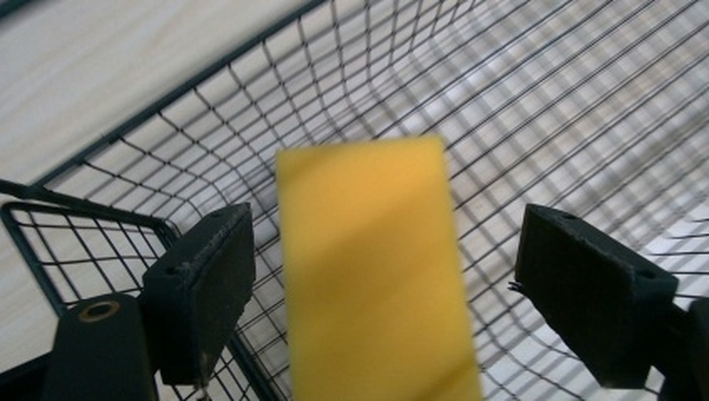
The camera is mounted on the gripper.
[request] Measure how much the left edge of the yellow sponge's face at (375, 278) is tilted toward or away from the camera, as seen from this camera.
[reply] toward by 3°
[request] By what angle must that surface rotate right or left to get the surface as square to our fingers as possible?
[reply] 0°
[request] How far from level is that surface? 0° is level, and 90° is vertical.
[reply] 3°
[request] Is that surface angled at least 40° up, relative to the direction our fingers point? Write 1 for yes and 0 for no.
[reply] 0
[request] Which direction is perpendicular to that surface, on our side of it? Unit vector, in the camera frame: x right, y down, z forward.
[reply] x=0.00, y=-0.20, z=-0.98
